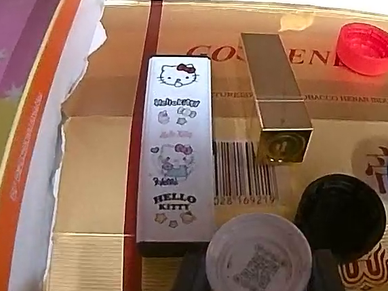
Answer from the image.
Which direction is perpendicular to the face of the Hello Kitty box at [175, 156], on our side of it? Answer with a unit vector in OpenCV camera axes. [0.02, -0.54, -0.84]
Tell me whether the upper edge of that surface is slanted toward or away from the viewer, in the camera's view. Away from the viewer
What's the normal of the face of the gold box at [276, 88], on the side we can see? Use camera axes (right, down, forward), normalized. [-0.01, -0.66, -0.75]
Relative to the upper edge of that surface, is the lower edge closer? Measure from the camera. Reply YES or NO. YES
